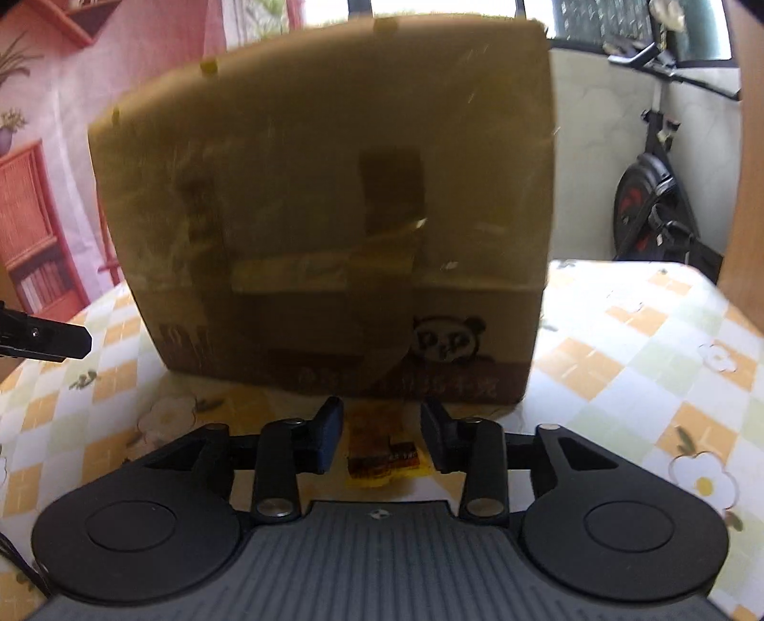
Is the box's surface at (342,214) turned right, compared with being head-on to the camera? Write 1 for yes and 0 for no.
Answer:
0
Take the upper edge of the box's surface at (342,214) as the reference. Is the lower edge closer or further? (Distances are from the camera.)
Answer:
further
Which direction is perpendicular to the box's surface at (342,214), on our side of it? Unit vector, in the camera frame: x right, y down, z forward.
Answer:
[-0.20, 0.53, -0.82]
